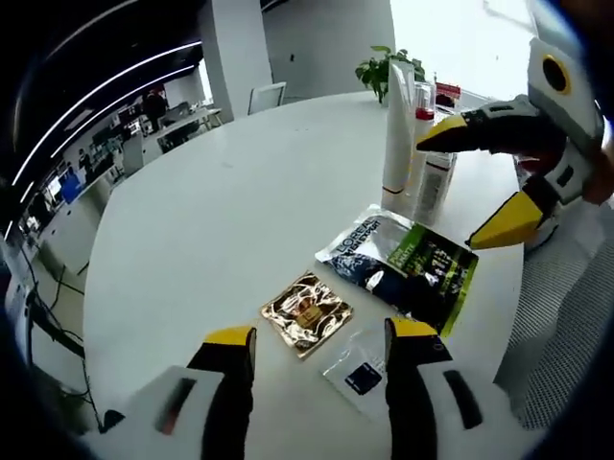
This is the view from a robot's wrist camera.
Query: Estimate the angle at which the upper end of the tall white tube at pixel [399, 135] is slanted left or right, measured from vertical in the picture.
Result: Right by 4 deg
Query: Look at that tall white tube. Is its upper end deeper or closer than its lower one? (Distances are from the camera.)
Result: Closer
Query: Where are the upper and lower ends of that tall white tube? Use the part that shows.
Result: [400, 61] and [390, 210]
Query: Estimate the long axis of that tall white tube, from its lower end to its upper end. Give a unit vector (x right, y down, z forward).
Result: [-0.13, -0.72, -0.68]
